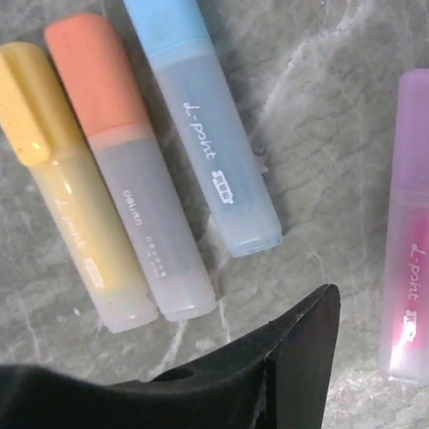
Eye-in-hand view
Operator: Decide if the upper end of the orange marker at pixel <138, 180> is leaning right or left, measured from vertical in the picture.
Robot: Left
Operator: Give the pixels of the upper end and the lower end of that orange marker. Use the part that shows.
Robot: <70, 14> and <194, 318>
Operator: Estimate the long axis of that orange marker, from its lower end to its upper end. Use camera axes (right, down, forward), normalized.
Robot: x=-0.32, y=-0.95, z=-0.03
